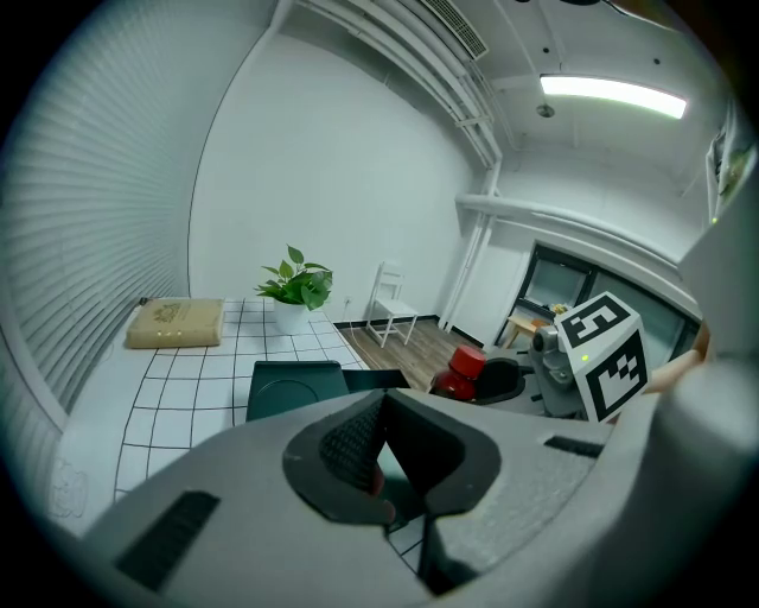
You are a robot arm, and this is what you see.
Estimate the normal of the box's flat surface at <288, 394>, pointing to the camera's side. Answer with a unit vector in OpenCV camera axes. [0.29, -0.89, -0.35]
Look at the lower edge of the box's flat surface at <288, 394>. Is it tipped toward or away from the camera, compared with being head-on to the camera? Toward.
